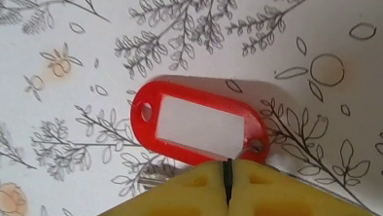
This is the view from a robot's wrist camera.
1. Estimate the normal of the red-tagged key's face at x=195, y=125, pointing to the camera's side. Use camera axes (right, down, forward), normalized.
(-0.41, 0.19, -0.89)
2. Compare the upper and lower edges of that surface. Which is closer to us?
upper
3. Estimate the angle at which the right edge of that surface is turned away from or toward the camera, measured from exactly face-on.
24 degrees toward
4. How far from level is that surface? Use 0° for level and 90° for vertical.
7 degrees
